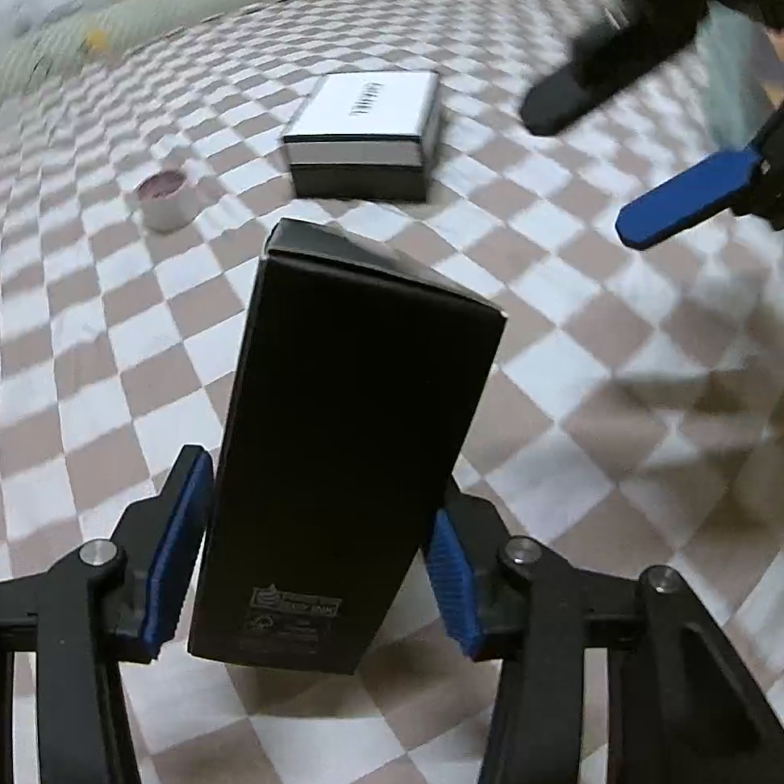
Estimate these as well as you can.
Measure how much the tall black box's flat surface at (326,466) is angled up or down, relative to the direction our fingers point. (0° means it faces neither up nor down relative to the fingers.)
2 degrees down
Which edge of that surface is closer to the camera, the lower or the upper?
upper
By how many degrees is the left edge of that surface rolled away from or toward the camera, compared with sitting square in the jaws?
1 degree away
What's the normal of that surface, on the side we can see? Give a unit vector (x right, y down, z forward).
(0.16, 0.41, -0.90)
